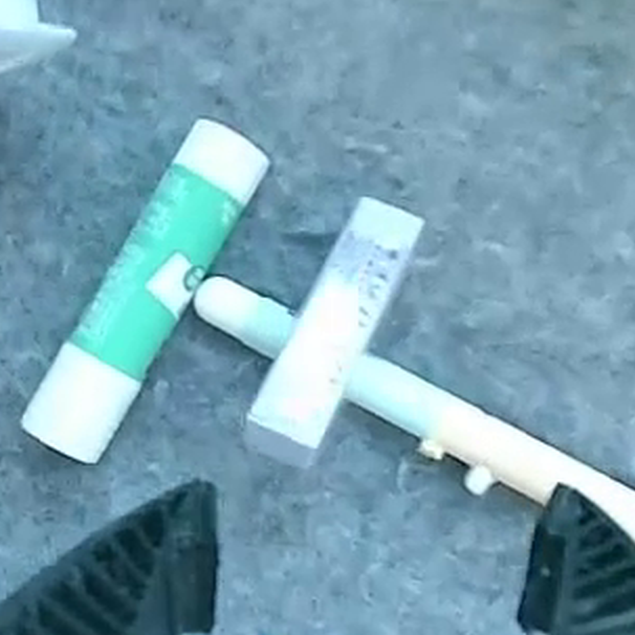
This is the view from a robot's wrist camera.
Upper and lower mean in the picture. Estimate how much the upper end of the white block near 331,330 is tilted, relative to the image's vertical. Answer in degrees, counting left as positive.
-28
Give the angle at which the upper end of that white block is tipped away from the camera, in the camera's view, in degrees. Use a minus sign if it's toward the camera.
27
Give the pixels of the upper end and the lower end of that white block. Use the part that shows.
397,207 and 265,452
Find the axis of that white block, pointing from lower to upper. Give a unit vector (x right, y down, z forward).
[0.43, -0.78, 0.45]
